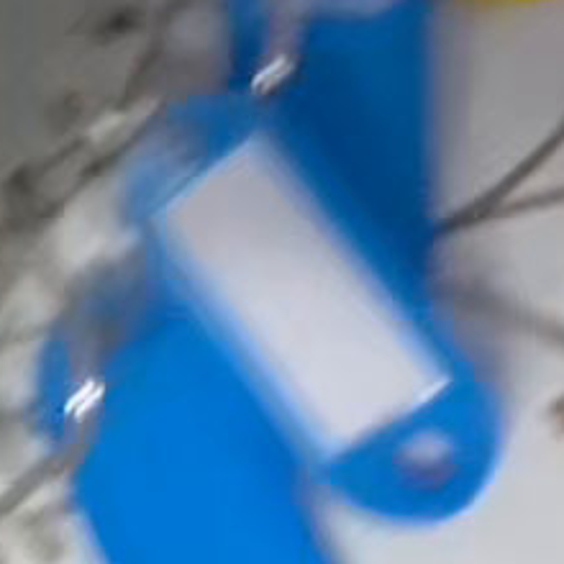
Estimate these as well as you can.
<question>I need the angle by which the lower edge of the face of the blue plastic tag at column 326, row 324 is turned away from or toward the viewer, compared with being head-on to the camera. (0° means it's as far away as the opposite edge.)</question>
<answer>away from the viewer by 24°</answer>
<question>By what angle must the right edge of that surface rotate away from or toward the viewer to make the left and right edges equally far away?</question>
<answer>turn it away from the viewer by 10°</answer>
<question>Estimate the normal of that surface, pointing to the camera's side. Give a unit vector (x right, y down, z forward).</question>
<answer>[-0.19, 0.38, -0.90]</answer>
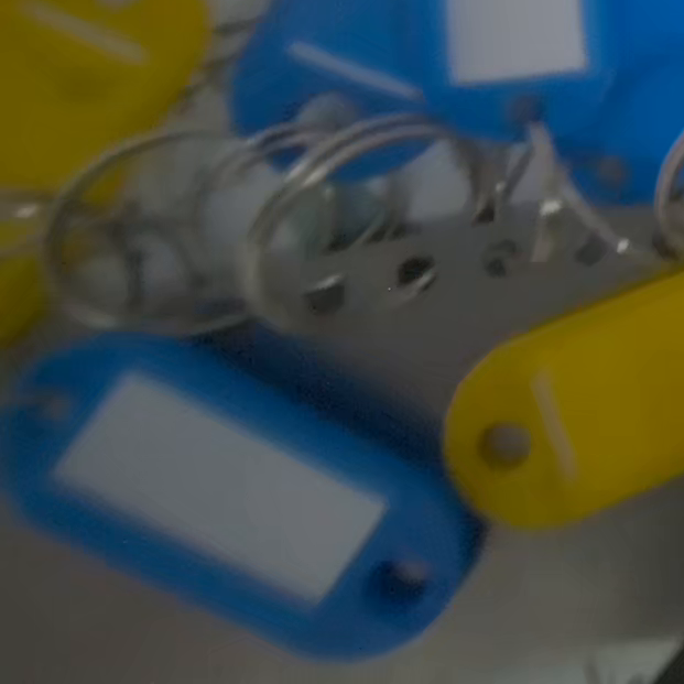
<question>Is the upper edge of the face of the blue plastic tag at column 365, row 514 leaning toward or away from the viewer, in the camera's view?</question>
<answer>toward the viewer</answer>
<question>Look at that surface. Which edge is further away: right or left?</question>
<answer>the left edge</answer>
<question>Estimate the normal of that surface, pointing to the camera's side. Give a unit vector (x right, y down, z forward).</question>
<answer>[-0.49, 0.35, -0.80]</answer>
